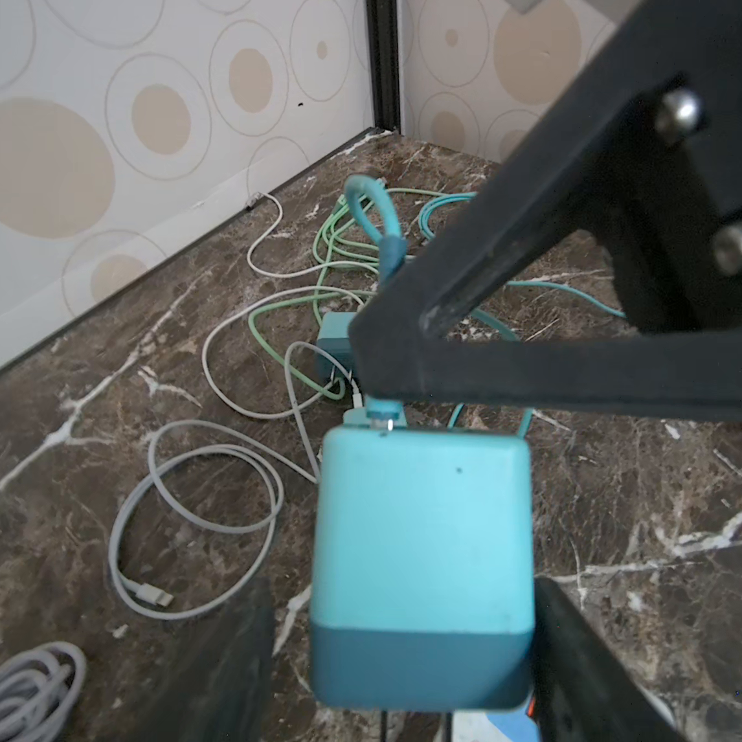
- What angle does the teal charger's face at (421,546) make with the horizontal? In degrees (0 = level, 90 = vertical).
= 30 degrees
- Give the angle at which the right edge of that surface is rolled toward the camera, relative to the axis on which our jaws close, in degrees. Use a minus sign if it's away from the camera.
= 1
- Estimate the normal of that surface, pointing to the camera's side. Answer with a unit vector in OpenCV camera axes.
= (-0.08, -0.16, -0.98)
